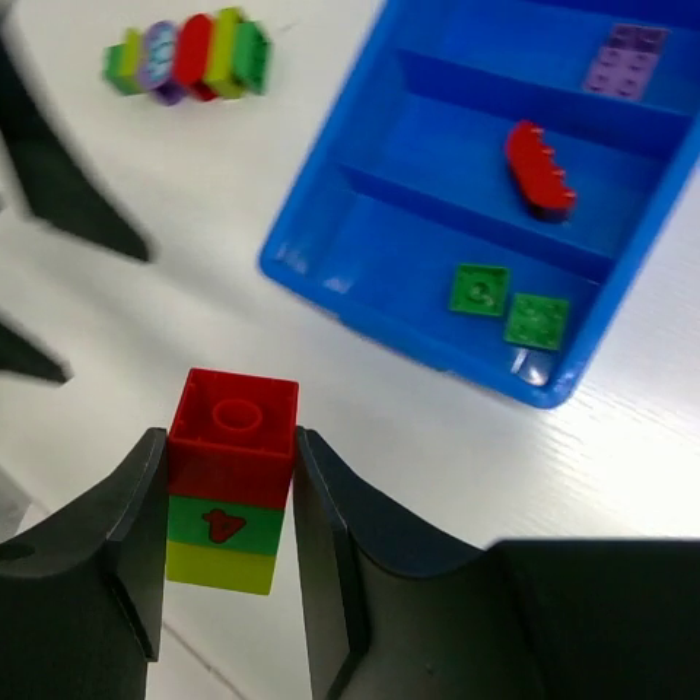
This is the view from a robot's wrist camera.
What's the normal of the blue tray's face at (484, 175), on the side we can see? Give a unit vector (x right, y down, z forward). [-0.29, -0.13, -0.95]
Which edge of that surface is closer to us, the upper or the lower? the lower edge
